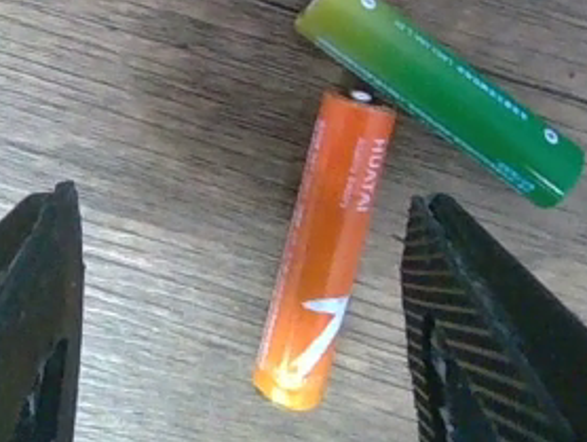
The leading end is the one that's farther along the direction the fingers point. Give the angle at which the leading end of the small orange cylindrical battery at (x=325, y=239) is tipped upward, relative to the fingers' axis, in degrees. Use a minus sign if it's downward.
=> 66
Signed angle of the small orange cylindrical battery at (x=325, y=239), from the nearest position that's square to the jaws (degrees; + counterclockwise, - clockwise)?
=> -16
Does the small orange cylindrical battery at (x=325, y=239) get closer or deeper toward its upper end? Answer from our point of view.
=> closer
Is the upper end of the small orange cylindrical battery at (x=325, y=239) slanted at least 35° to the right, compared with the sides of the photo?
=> no
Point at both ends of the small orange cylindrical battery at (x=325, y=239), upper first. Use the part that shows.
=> (x=366, y=89) and (x=281, y=405)
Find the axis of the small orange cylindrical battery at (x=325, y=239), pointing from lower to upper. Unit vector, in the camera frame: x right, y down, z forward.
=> [0.26, -0.92, -0.31]
